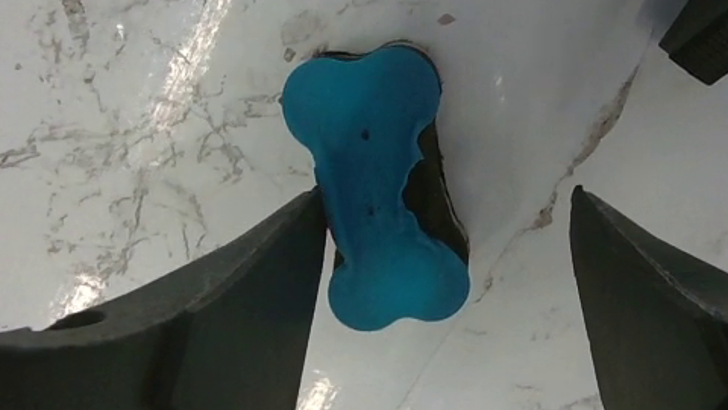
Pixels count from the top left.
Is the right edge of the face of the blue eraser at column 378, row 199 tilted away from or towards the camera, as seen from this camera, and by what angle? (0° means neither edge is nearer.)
0°.

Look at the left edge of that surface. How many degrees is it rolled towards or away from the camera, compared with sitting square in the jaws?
Towards by 6°.

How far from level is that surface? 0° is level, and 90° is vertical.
5°.

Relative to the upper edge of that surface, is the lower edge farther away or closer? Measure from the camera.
Farther away.

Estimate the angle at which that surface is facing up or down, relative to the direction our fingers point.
Up by 37°.

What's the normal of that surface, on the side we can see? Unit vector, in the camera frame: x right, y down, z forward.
[-0.03, 0.34, -0.94]

